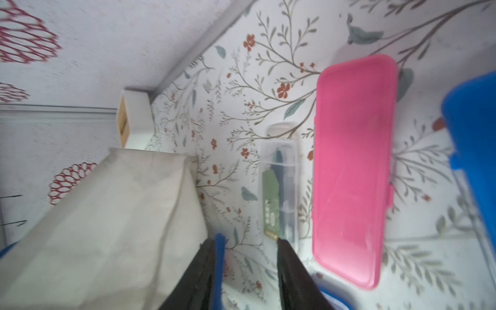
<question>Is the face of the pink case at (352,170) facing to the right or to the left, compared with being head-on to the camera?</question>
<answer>left</answer>
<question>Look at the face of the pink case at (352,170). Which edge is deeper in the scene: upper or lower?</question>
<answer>lower</answer>
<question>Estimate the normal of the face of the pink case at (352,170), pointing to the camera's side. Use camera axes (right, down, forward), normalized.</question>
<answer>x=-0.71, y=0.12, z=-0.69</answer>
